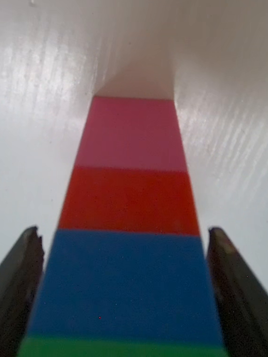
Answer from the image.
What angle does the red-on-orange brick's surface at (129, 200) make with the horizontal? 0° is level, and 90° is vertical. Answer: 87 degrees
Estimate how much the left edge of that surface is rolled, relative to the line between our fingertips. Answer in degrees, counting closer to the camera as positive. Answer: 3
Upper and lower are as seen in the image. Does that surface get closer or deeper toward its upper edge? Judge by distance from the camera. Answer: deeper
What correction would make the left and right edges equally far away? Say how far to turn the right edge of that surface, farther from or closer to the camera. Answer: turn it closer to the camera by 6 degrees
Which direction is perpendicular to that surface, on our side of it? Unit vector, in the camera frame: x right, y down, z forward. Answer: (0.08, -0.68, -0.72)
